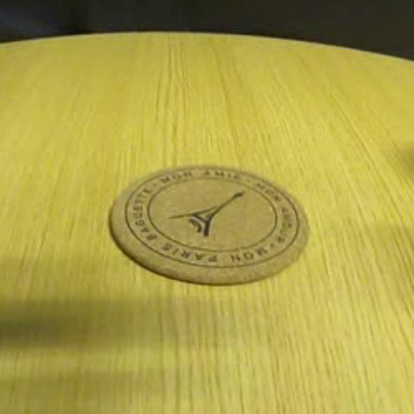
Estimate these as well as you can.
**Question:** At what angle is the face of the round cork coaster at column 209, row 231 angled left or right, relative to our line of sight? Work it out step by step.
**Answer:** Normal (right, down, forward): (0.11, -0.79, -0.60)
Result: Right by 10°

